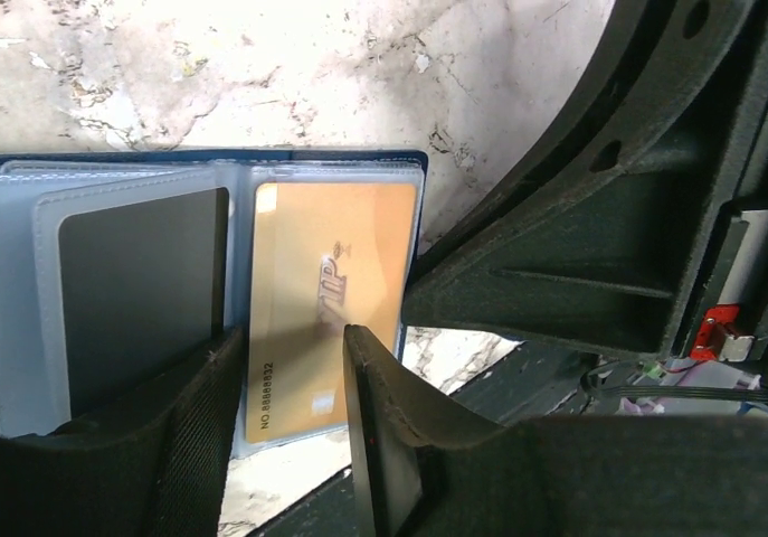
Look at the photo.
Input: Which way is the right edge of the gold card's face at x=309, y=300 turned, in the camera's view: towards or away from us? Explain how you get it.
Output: Normal (right, down, forward): (0.60, 0.31, -0.73)
Result: Away from us
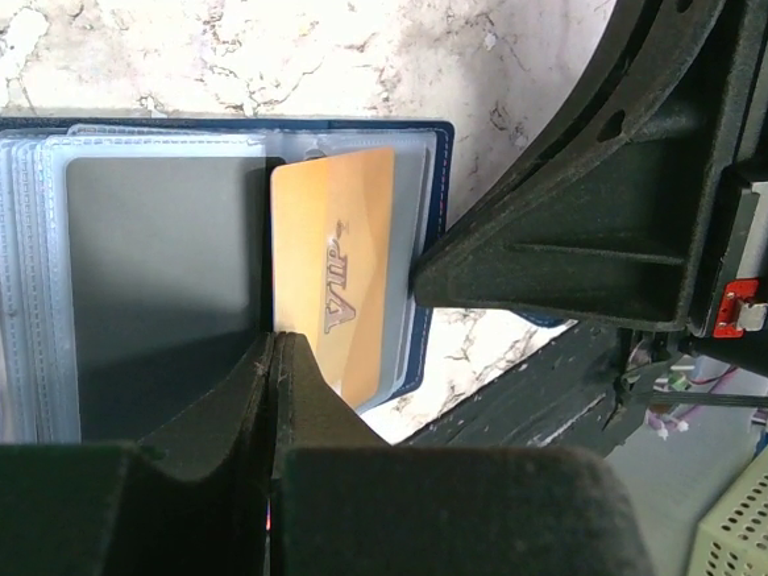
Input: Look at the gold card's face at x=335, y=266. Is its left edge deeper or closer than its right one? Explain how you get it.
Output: Normal (right, down, forward): (0.83, 0.23, -0.51)
Result: Closer
